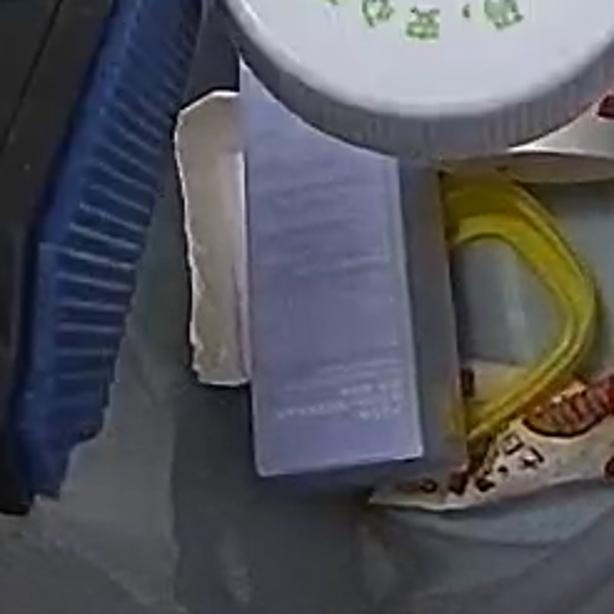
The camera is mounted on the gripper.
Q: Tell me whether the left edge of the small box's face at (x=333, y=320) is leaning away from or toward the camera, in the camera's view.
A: away from the camera
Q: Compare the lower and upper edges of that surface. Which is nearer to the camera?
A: the lower edge
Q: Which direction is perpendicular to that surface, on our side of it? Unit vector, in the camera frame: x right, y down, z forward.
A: (-0.39, -0.19, -0.90)
